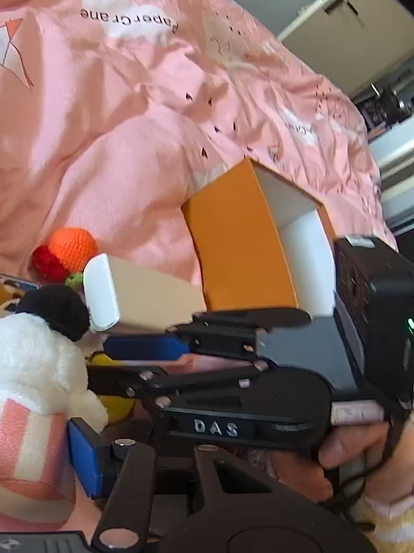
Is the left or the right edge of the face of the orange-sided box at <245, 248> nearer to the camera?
The right edge.
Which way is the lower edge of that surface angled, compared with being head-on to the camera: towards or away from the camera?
Towards the camera.
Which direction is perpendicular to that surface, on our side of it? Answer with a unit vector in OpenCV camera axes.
(-0.67, -0.08, -0.74)
